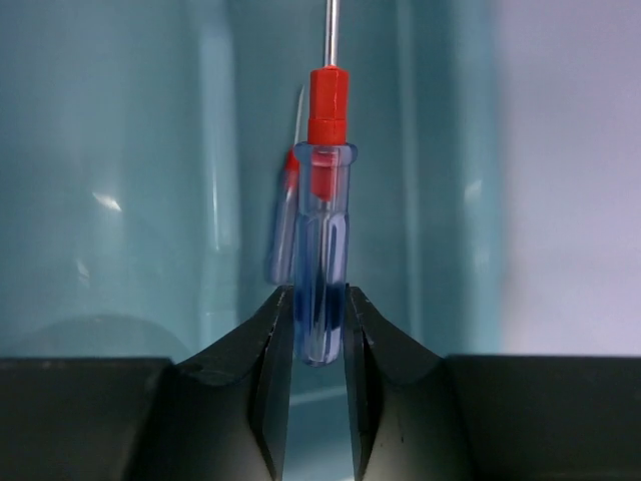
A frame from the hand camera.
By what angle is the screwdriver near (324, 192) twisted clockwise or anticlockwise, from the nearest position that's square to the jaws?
4 deg clockwise

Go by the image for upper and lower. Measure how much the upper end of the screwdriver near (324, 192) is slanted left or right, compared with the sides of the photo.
2 deg right

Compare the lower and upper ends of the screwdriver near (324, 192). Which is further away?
Lower

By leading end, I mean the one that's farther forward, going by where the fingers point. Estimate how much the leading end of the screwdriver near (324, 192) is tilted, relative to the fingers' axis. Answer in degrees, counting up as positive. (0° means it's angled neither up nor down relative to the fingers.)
55

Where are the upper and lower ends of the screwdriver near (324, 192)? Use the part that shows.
(332, 0) and (316, 366)

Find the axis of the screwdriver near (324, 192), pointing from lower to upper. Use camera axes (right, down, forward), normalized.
x=0.04, y=-0.97, z=-0.24

